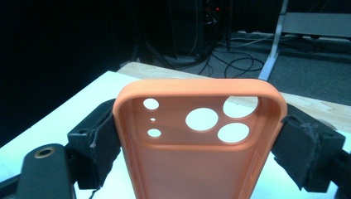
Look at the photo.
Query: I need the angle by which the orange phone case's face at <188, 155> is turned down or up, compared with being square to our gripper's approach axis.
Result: 9 deg down.
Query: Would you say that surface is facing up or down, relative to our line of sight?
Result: Down.
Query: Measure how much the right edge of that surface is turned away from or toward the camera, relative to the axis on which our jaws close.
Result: 3 deg toward.
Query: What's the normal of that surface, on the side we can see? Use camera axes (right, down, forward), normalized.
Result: [-0.04, 0.45, -0.89]
